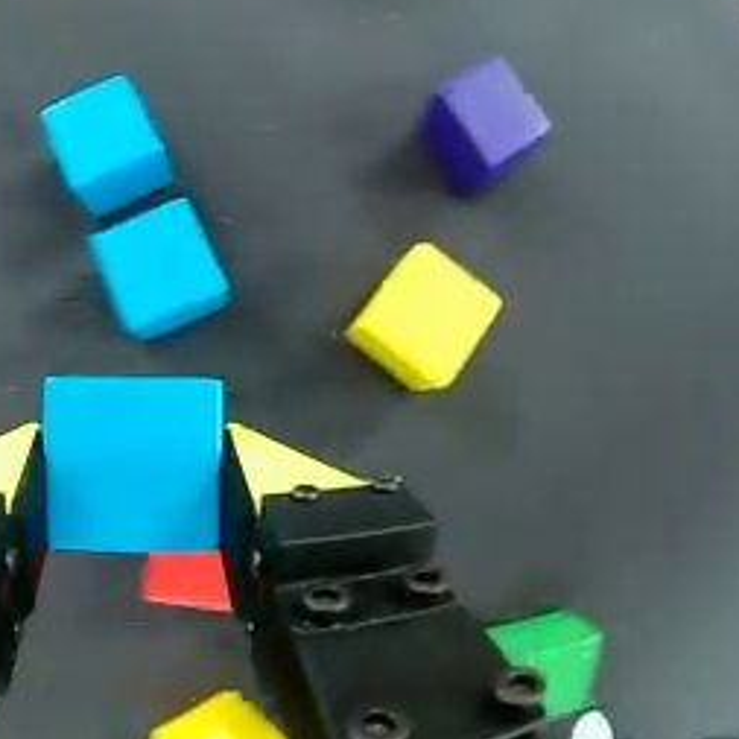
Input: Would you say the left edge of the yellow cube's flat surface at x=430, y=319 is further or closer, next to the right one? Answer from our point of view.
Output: Closer
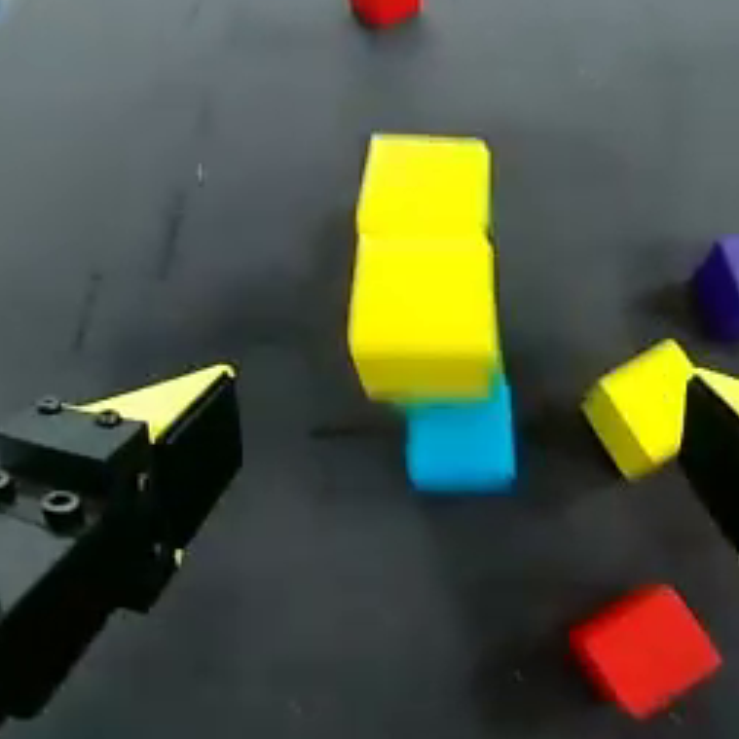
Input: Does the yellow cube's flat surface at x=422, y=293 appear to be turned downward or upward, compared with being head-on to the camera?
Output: Up
